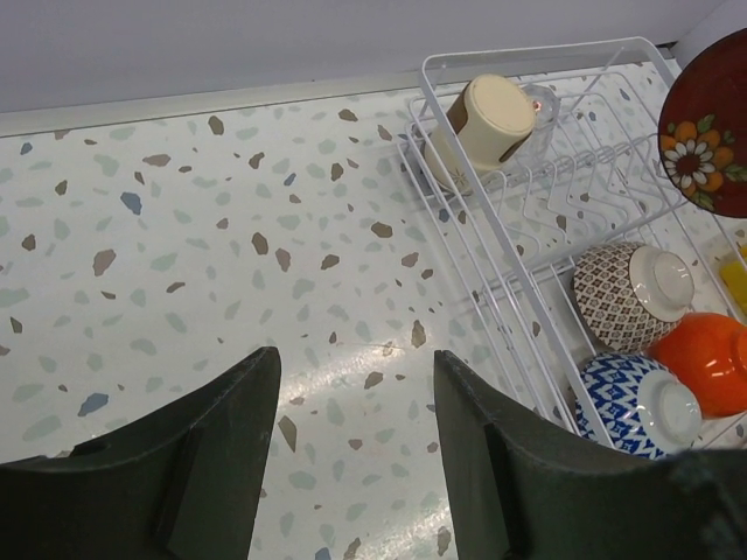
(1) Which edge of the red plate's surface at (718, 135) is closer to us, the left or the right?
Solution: Right.
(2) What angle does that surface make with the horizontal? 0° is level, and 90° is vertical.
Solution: 86°.
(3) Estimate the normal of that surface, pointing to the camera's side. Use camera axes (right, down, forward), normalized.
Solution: [-0.85, 0.24, -0.47]
